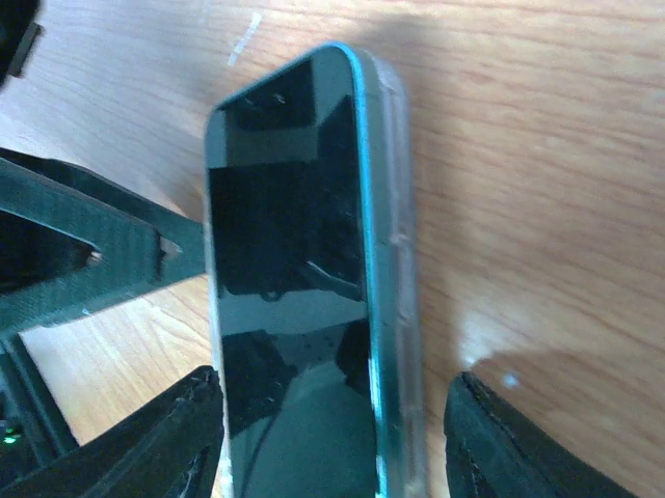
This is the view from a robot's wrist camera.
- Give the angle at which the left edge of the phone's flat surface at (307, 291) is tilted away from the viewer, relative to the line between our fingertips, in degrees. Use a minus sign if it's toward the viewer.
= 42
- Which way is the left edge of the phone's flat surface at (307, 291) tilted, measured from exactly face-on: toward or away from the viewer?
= away from the viewer
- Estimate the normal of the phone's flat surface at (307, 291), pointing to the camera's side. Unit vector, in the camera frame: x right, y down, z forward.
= (-0.68, 0.06, -0.73)
